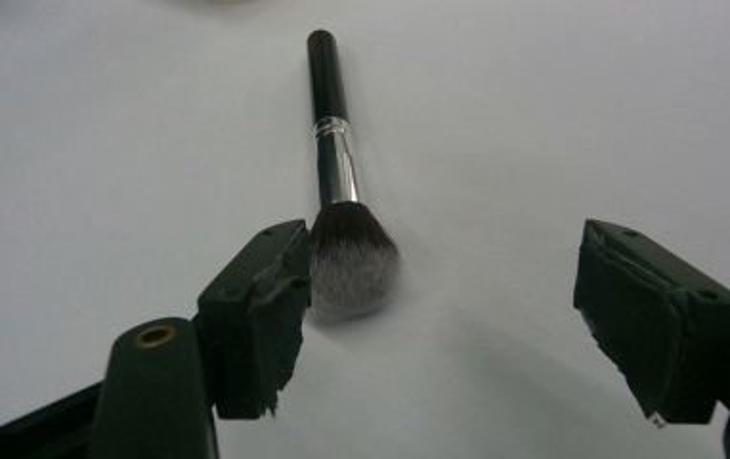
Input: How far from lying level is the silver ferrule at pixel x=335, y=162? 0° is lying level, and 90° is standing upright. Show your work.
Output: Ends: upper x=330, y=117; lower x=339, y=205
Axis, lower to upper (right, down, forward): (-0.11, -0.78, 0.62)
Up: (-0.19, -0.53, -0.83)
Result: 5 degrees
